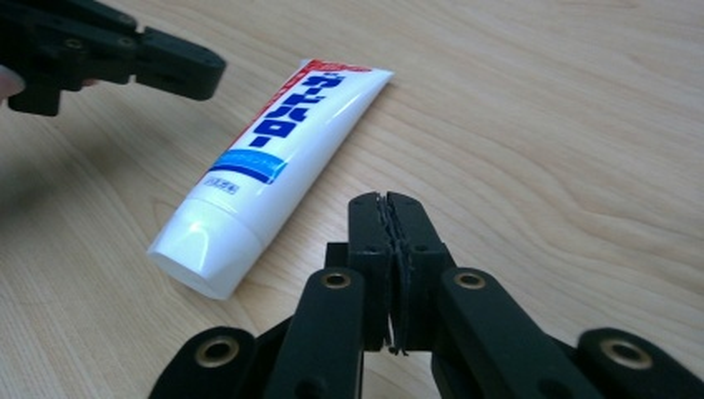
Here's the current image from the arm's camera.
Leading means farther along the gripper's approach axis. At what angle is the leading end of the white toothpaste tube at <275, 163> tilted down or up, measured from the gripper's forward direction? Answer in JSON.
{"direction": "up", "degrees": 34}
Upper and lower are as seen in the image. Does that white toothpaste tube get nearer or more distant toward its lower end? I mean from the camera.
nearer
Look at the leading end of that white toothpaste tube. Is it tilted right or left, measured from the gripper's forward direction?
right
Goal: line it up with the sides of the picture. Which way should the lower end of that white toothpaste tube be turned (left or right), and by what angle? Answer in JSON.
{"turn": "right", "degrees": 39}
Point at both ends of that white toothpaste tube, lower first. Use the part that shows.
<179, 281> and <367, 49>
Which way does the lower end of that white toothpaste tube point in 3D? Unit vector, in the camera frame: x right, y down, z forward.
x=-0.42, y=0.72, z=-0.56
